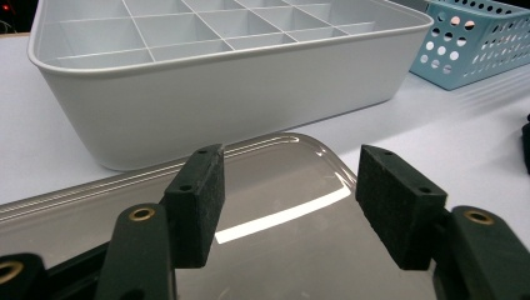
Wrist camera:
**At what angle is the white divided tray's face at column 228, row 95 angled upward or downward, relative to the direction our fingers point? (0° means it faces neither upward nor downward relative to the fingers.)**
31° down

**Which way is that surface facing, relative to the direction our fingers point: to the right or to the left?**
Right

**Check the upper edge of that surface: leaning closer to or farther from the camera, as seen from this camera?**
Closer

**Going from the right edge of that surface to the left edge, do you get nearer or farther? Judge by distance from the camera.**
Nearer

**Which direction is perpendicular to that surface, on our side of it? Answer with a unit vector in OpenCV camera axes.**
(0.45, 0.67, -0.59)

